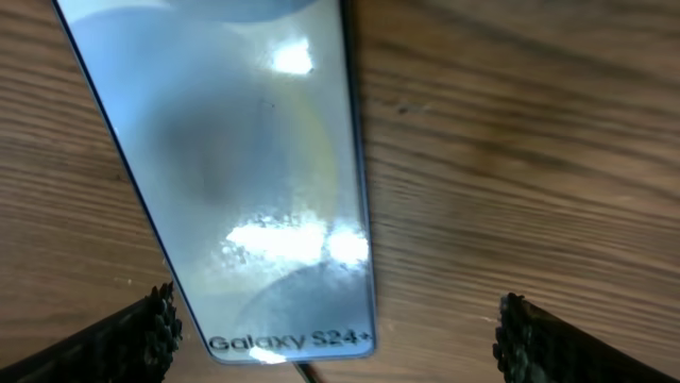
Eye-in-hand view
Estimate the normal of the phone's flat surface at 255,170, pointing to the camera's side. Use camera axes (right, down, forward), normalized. (-0.04, 0.47, -0.88)
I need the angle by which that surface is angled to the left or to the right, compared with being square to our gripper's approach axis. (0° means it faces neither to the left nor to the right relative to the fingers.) left by 2 degrees
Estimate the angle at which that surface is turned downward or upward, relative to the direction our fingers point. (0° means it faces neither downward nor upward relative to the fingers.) down by 2 degrees
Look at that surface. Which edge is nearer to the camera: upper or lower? upper
